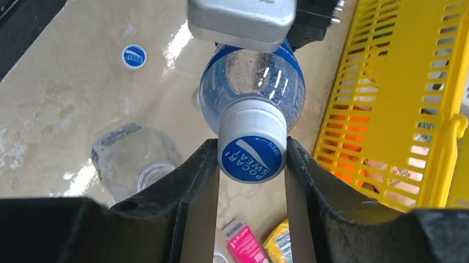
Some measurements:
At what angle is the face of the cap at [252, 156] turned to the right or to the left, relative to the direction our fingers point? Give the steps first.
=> Normal (right, down, forward): x=0.01, y=0.53, z=-0.85
Fingers: x=0.04, y=-0.81, z=0.58
Result: To the right by 4°.
